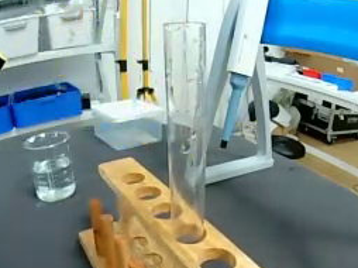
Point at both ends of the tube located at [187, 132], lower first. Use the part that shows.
[189, 243] and [184, 23]
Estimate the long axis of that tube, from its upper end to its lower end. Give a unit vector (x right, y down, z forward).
(0.03, 0.94, 0.34)
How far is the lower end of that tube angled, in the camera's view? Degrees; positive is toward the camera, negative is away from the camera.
-23
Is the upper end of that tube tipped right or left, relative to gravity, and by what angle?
2° left
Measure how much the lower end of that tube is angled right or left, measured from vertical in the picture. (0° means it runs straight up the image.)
1° right
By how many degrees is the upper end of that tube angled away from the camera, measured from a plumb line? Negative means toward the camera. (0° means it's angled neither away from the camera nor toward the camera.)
-2
